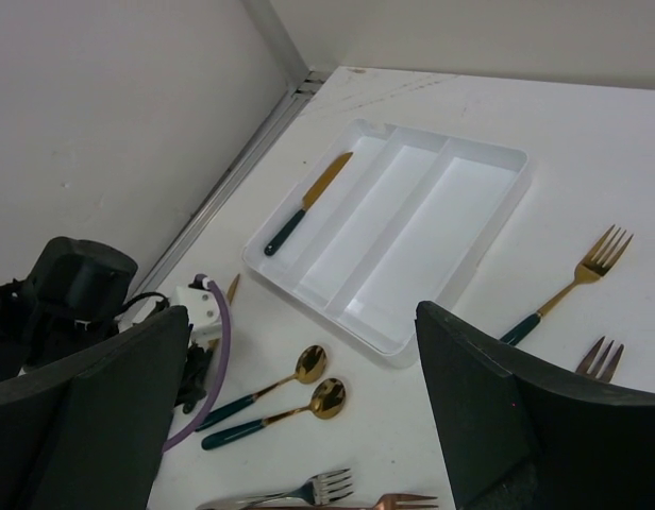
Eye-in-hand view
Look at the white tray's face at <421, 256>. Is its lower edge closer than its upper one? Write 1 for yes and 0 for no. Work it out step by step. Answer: Normal (right, down, forward): [-0.43, -0.49, -0.76]
Result: 1
